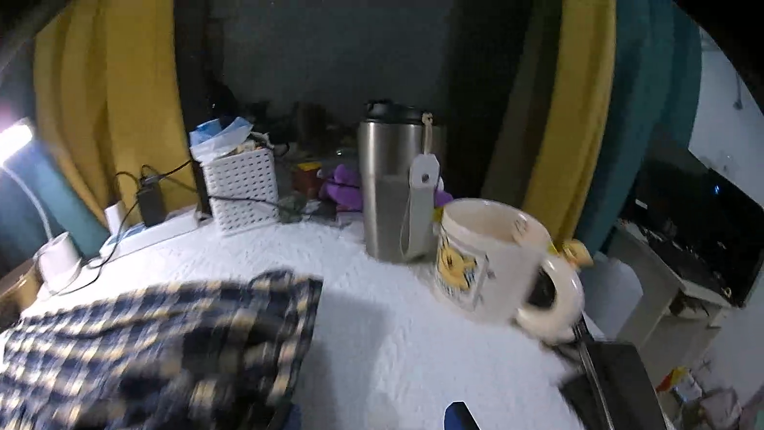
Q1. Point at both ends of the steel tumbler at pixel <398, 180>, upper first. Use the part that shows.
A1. <395, 99> and <399, 263>

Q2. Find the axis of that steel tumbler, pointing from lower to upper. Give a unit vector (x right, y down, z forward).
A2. (-0.04, -0.93, -0.36)

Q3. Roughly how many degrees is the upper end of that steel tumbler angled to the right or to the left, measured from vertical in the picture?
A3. 1° left

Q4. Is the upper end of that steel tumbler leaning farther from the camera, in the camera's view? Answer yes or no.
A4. No

